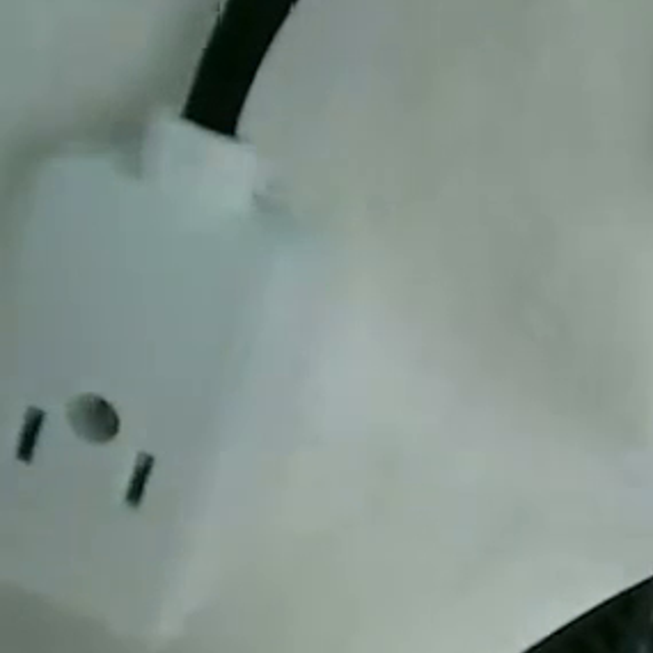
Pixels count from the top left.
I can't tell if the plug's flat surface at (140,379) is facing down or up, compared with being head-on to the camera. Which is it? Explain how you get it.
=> Normal (right, down, forward): [-0.30, 0.24, -0.92]
Result: Down
